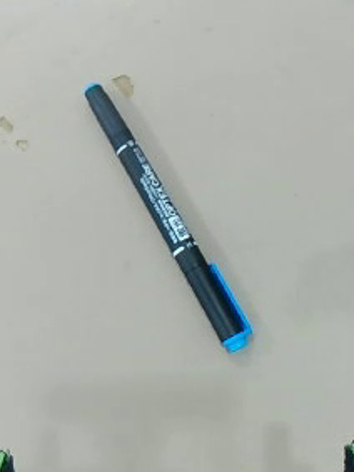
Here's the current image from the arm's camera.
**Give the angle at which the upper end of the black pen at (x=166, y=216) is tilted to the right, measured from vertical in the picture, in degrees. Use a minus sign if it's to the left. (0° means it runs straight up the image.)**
-31

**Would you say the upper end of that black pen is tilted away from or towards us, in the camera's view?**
away

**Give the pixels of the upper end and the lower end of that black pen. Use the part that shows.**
(x=88, y=86) and (x=243, y=346)

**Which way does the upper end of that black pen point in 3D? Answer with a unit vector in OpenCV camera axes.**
x=-0.50, y=-0.84, z=0.22

